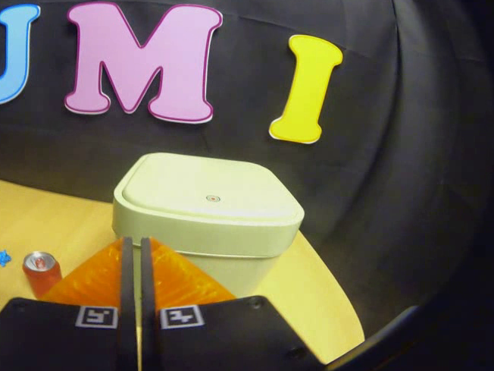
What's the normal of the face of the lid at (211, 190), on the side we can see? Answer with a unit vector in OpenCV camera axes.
(0.21, -0.90, -0.37)
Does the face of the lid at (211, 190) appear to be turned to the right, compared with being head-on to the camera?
Yes.
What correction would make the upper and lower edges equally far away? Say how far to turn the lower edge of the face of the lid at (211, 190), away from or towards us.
Turn it 65° away from us.
